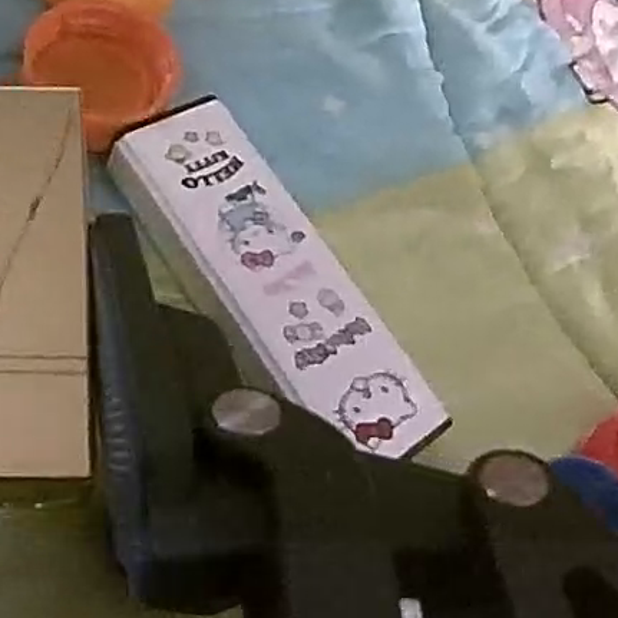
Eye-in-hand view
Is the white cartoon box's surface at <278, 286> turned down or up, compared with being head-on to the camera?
Up

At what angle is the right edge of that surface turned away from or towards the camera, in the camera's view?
Away from the camera by 24 degrees

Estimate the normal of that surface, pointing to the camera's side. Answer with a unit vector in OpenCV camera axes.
x=0.39, y=-0.42, z=-0.82

